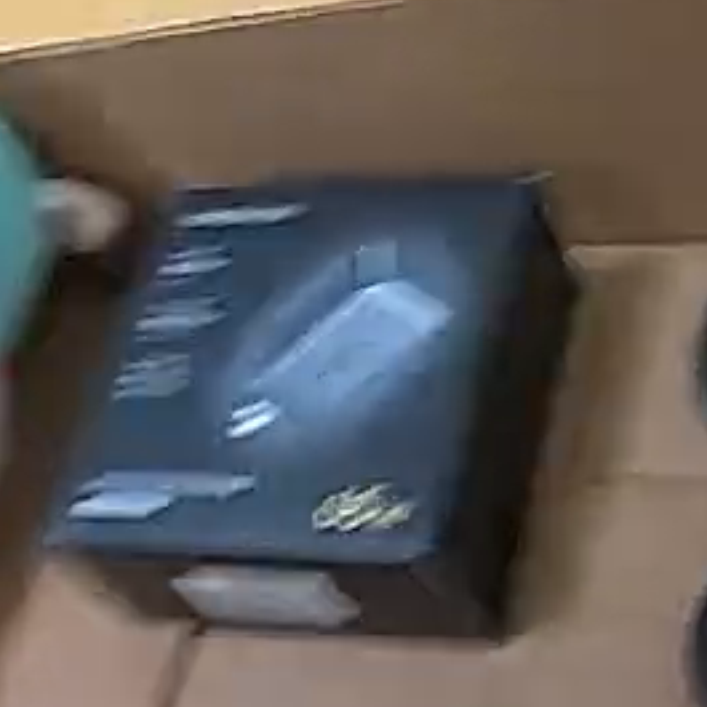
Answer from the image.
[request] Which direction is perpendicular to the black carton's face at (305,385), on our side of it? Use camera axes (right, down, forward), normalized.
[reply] x=-0.40, y=-0.53, z=-0.75
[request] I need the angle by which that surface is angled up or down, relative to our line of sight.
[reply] 34 degrees up
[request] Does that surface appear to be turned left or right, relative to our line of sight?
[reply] Left
